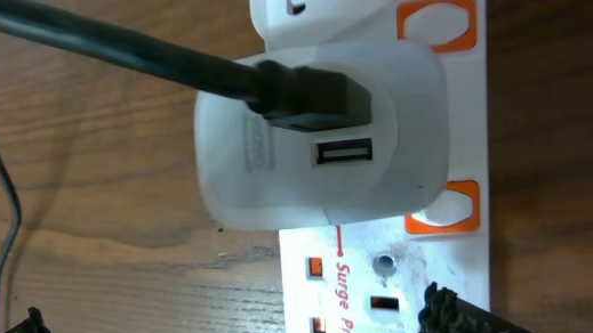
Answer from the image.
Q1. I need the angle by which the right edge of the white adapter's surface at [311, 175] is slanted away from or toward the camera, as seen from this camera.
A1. 14 degrees toward

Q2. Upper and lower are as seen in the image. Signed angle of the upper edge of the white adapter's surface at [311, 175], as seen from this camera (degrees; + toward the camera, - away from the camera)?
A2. 5

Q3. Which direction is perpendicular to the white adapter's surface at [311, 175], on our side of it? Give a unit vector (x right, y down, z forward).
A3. [-0.28, 0.06, -0.96]

